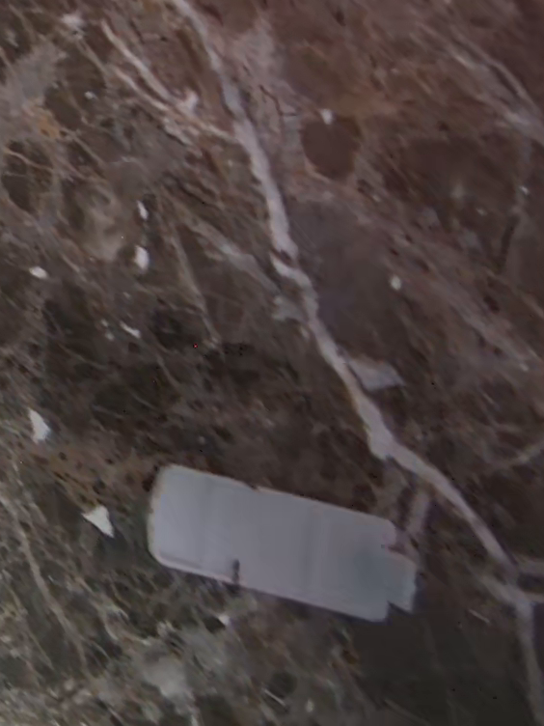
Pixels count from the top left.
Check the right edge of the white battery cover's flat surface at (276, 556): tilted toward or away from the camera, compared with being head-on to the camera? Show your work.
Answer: Normal (right, down, forward): x=0.55, y=0.16, z=-0.82
Result: Away from the camera
